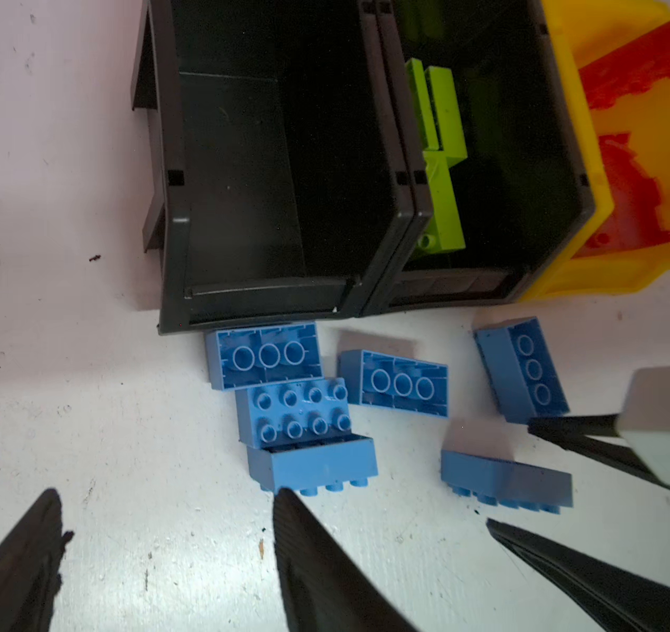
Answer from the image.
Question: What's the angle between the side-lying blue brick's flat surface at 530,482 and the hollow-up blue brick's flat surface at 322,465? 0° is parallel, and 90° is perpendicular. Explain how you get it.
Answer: Normal (right, down, forward): [0.58, -0.14, -0.80]
Other normal: [0.59, -0.13, -0.79]
Result: 1 degree

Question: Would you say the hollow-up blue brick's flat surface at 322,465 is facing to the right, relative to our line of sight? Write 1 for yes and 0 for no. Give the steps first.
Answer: Normal (right, down, forward): [0.59, -0.13, -0.79]
Result: 1

